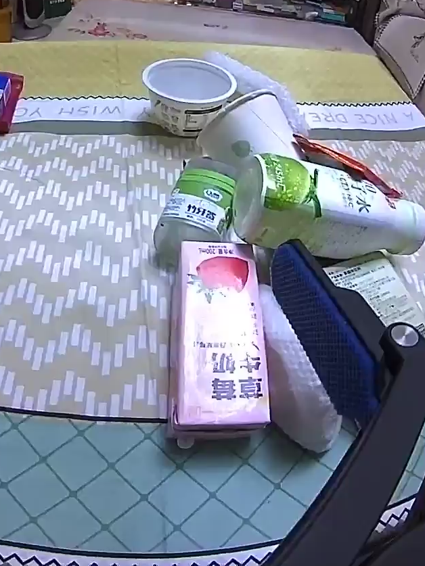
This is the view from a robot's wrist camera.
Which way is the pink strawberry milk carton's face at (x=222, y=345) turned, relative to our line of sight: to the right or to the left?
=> Right
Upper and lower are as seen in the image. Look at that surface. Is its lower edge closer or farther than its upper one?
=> Closer
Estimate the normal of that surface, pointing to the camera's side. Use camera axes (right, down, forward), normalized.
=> (0.16, -0.55, -0.82)
